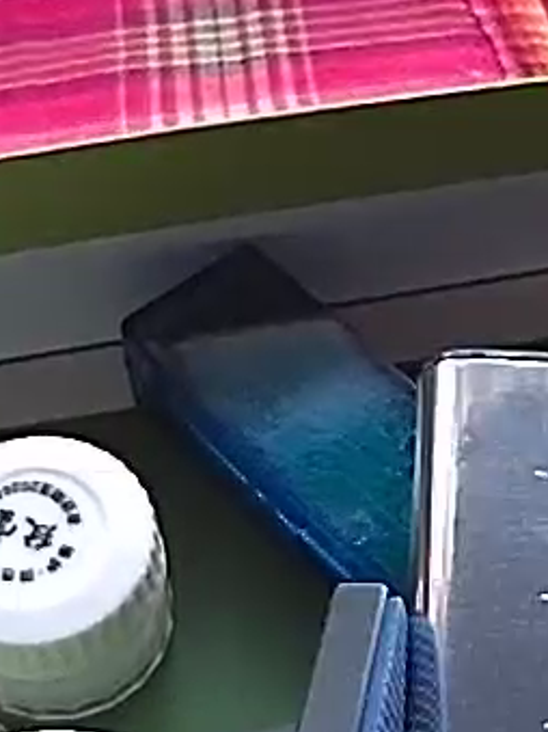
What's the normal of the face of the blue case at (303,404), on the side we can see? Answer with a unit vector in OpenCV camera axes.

x=-0.05, y=-0.61, z=-0.79

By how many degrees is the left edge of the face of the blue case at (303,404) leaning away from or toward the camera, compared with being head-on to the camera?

away by 3 degrees

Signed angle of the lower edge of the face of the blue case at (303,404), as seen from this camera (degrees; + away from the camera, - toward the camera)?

-36

